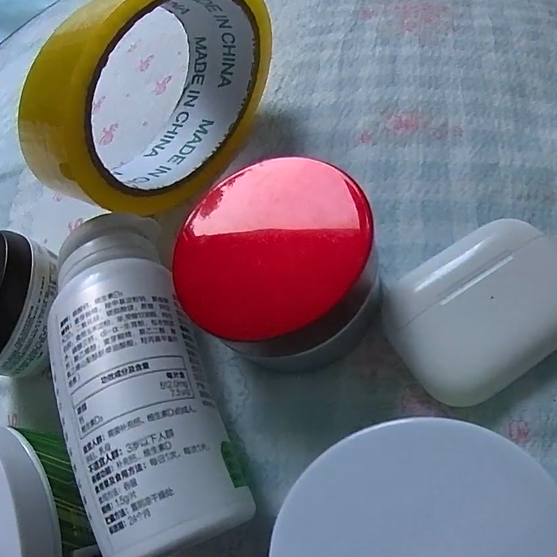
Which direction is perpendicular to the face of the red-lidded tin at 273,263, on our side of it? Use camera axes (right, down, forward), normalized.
[-0.30, -0.37, -0.88]
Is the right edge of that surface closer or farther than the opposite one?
Closer
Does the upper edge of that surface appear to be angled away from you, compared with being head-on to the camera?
Yes
